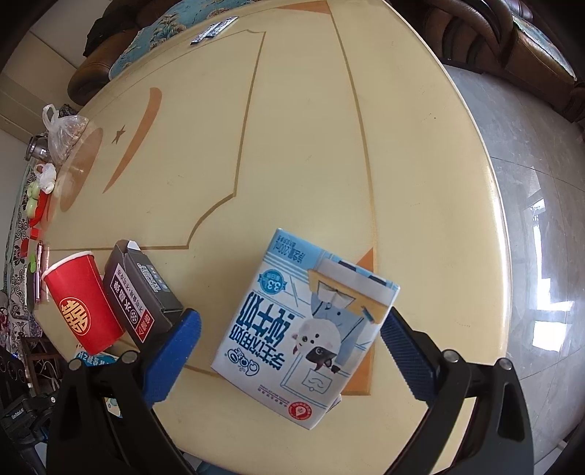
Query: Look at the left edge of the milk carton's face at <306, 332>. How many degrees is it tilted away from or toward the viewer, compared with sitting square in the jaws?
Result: 15° away
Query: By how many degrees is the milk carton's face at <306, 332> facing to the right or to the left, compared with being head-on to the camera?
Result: 11° left
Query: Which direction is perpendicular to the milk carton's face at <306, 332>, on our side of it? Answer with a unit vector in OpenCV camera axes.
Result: (-0.25, -0.22, -0.94)
